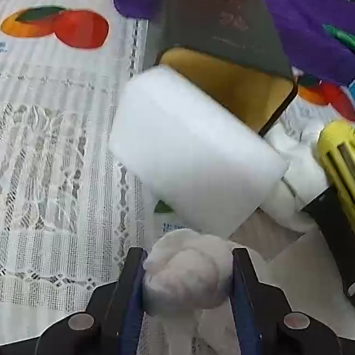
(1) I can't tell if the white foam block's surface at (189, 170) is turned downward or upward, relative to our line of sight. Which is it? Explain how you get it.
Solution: Normal (right, down, forward): [-0.52, 0.49, -0.70]
Result: down
